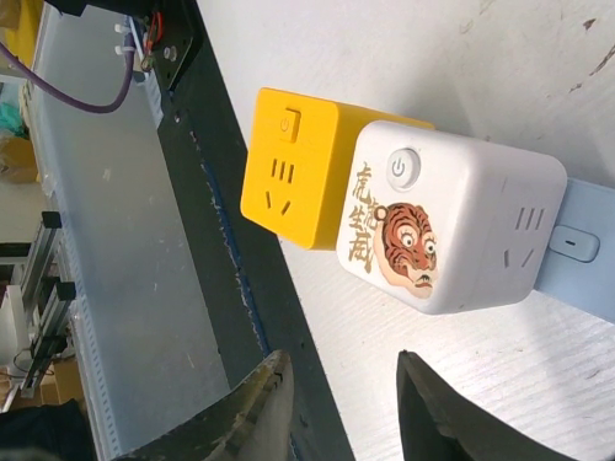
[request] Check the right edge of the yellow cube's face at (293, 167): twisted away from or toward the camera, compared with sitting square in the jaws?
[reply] Toward
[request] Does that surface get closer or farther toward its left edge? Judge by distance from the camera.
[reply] Farther
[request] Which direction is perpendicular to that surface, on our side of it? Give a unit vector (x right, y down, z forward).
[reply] [-0.79, -0.02, -0.62]
